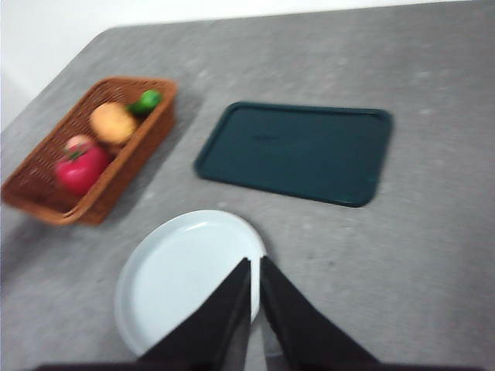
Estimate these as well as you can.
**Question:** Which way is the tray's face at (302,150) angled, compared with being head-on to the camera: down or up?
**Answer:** Up

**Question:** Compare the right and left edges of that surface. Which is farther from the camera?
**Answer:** Left

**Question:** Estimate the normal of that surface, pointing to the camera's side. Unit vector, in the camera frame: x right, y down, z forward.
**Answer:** (-0.29, -0.59, -0.75)

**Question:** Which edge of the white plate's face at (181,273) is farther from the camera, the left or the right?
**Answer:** Left

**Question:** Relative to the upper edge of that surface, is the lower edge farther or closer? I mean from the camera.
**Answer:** Closer

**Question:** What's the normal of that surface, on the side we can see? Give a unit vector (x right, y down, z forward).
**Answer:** (-0.28, -0.57, -0.77)

